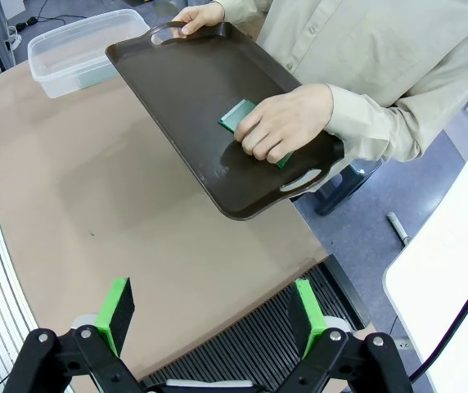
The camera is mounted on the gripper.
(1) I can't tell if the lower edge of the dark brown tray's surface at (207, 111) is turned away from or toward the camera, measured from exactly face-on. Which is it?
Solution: Toward
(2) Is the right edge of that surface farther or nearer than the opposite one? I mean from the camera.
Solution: Farther
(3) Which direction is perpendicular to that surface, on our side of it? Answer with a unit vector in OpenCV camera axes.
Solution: (0.21, -0.44, -0.87)
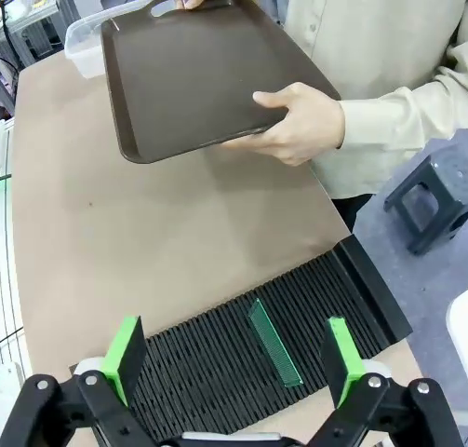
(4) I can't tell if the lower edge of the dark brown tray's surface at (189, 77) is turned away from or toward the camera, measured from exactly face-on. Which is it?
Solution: Toward
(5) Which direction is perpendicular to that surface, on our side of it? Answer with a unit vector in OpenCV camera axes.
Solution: (-0.02, -0.44, -0.90)
